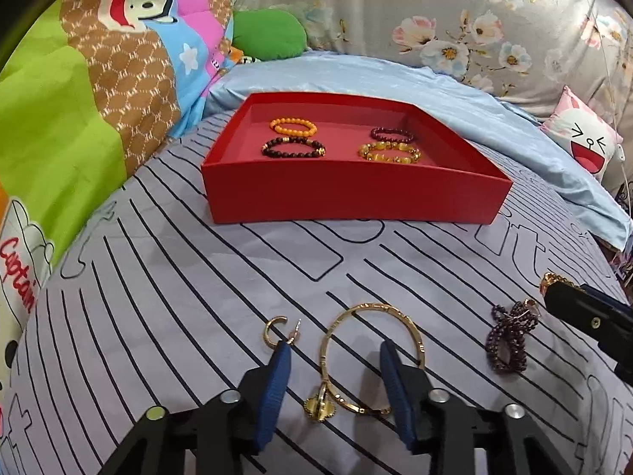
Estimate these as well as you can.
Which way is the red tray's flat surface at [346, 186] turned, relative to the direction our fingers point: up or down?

Down

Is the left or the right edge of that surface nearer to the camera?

The left edge

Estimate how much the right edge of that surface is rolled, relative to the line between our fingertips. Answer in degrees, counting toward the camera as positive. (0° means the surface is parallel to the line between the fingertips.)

-8

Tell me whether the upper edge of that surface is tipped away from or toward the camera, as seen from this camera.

Toward the camera

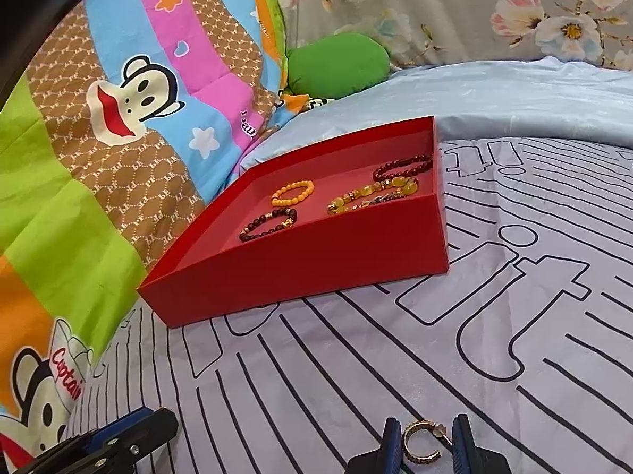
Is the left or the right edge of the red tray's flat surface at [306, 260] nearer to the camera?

The right edge

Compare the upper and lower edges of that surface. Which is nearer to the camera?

The upper edge

